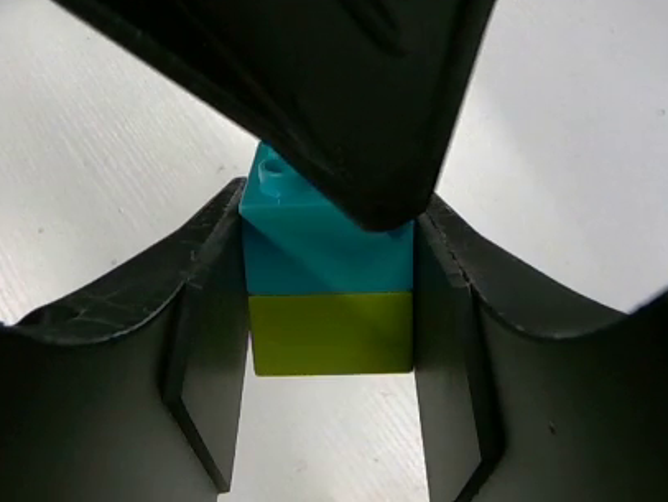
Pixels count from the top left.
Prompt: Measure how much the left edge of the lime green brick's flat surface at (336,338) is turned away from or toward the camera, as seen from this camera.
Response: 1 degree away

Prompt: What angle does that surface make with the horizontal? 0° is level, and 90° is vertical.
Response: 37 degrees

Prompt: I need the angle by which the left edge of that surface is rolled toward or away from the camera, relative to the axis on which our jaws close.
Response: 0 degrees

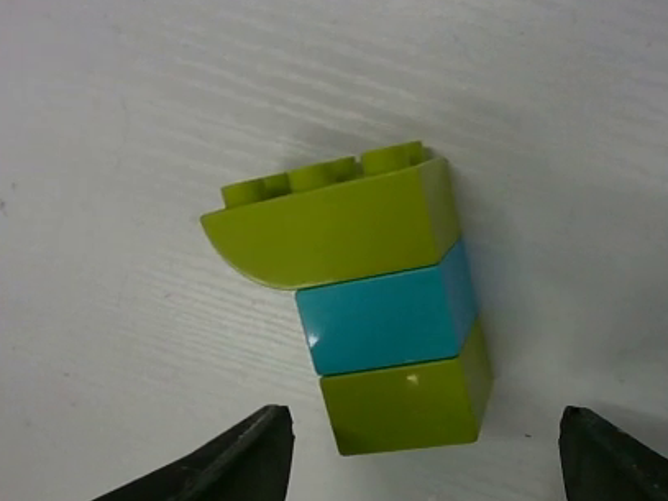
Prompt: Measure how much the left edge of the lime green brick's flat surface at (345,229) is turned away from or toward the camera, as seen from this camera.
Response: 16 degrees away

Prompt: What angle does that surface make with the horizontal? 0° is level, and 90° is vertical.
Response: 3 degrees

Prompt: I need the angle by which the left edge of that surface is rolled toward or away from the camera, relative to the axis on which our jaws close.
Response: 8 degrees away

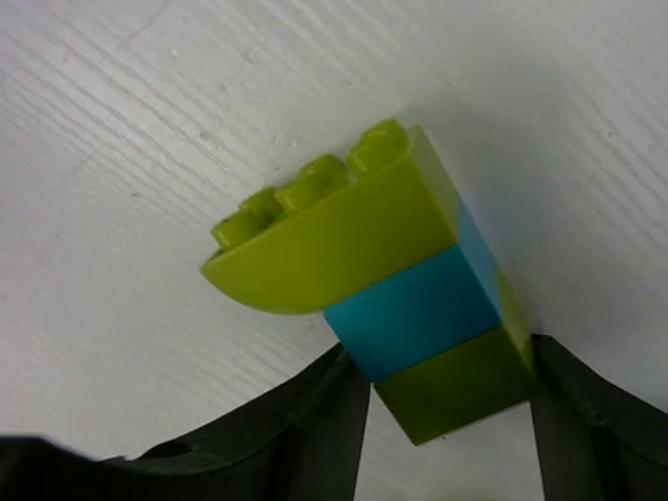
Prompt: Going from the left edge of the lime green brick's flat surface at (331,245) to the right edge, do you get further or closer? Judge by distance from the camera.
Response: closer

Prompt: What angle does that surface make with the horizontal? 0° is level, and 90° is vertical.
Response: 6 degrees

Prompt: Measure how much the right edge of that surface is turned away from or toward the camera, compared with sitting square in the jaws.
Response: 4 degrees away

